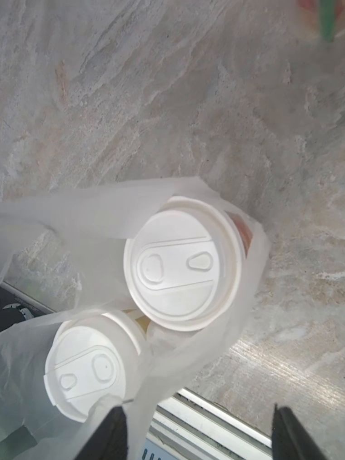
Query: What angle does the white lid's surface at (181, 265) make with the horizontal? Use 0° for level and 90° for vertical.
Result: 3 deg
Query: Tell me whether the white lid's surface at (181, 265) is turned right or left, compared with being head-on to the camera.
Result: Left
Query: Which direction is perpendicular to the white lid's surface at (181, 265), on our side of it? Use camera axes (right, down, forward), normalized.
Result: x=-0.42, y=0.04, z=-0.91
